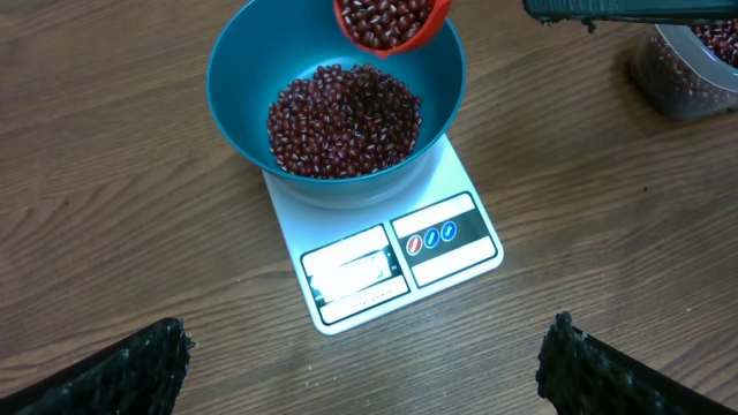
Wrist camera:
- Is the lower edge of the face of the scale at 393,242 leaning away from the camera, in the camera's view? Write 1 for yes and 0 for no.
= 0
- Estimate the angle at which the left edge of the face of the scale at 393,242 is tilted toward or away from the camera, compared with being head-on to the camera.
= 5 degrees toward
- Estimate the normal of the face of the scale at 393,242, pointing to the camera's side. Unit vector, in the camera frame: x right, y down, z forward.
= [0.01, -0.25, -0.97]
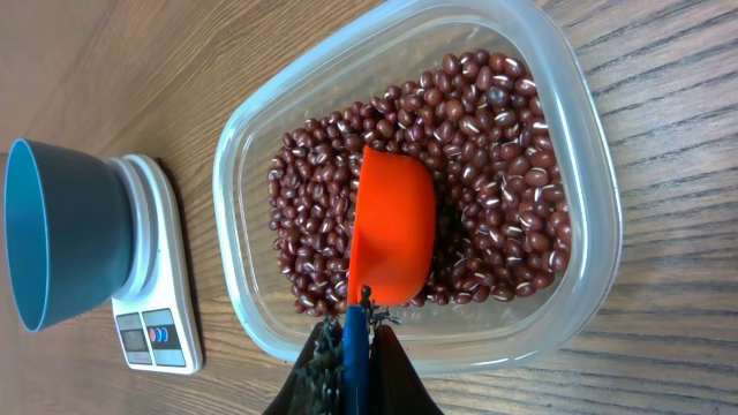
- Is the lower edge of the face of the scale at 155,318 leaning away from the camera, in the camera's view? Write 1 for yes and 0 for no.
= 1
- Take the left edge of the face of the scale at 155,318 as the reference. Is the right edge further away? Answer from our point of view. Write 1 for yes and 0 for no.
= 0
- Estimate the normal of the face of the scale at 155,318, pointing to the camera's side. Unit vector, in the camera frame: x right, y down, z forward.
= [-0.58, 0.12, -0.81]
